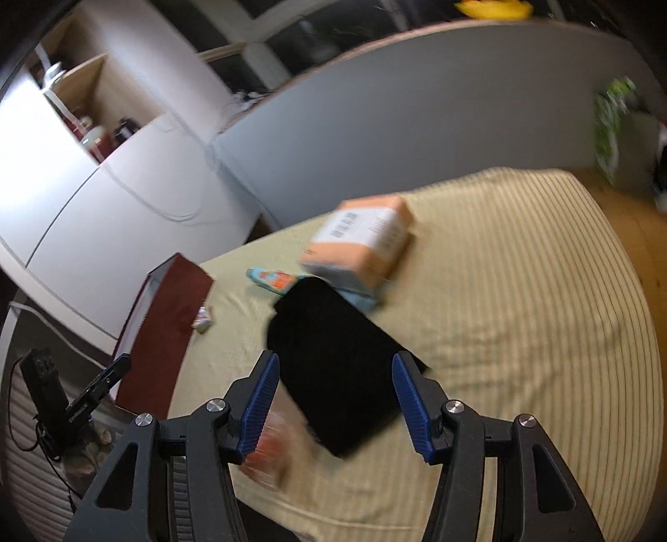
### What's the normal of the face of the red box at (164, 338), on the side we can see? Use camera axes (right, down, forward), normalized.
(0.85, -0.20, -0.48)

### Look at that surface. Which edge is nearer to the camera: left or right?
Left

